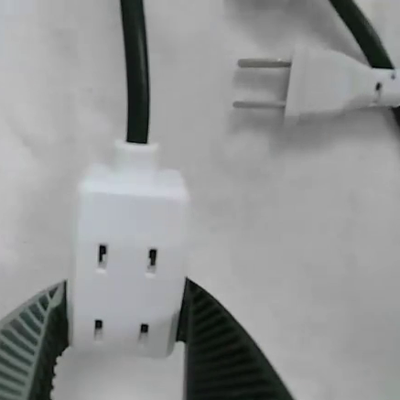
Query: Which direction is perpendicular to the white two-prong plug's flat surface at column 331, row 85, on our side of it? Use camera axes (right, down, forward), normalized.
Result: (0.11, 0.22, -0.97)
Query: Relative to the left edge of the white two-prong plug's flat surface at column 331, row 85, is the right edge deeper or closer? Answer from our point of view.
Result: Deeper.
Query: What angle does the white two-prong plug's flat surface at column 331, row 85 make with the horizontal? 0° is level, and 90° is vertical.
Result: 2 degrees.
